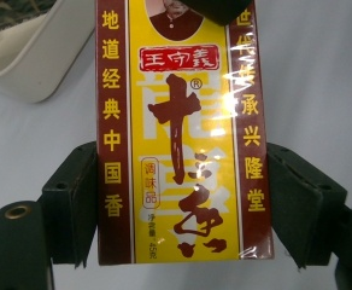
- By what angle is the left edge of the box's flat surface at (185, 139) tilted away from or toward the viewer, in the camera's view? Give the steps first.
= Normal (right, down, forward): (0.08, -0.07, -0.99)
Result: Toward the viewer by 7 degrees
